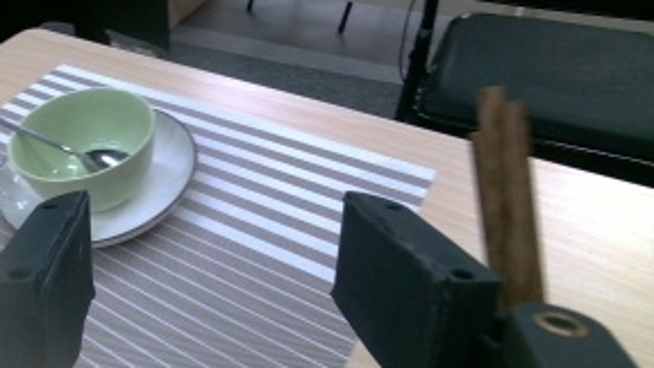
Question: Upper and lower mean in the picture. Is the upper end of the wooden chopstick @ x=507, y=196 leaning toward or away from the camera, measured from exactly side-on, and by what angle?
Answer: toward by 5 degrees

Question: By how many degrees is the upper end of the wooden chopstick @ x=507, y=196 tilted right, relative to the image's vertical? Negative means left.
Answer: -6

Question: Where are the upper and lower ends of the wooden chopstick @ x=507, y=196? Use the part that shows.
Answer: x=496, y=87 and x=519, y=308

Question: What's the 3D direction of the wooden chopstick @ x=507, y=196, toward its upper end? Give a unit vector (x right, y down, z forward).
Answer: x=-0.11, y=-0.99, z=-0.03

